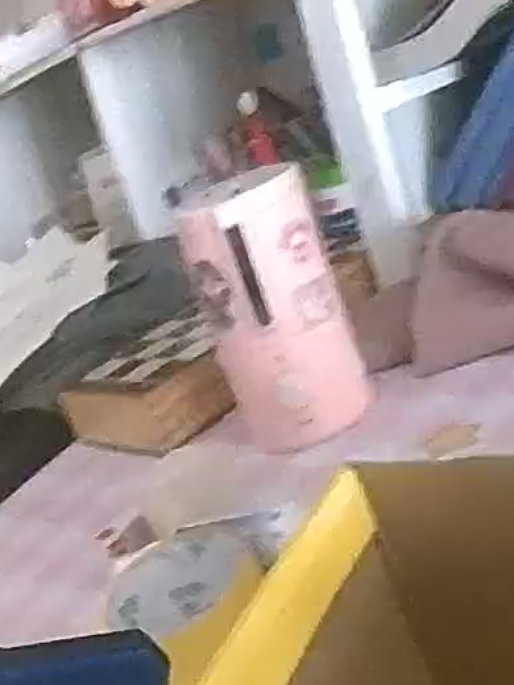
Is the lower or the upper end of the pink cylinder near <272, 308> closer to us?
upper
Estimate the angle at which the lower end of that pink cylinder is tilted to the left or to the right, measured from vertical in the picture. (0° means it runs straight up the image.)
19° right
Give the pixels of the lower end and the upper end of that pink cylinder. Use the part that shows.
<322, 442> and <228, 174>
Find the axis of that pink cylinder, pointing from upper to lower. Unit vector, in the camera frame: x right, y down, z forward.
(0.36, 0.89, 0.29)
